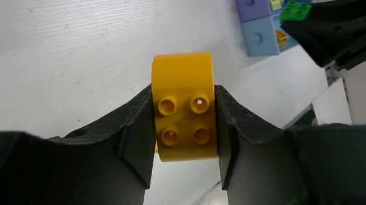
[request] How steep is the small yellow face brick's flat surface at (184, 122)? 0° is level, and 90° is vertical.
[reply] 39 degrees
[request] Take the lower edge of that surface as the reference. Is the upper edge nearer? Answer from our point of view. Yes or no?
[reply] Yes
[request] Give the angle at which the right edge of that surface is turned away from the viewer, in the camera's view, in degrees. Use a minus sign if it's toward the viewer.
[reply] -6
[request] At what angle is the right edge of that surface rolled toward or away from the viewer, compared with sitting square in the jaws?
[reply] 3 degrees toward the viewer
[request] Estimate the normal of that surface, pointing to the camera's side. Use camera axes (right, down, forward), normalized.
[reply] [-0.11, 0.23, -0.97]
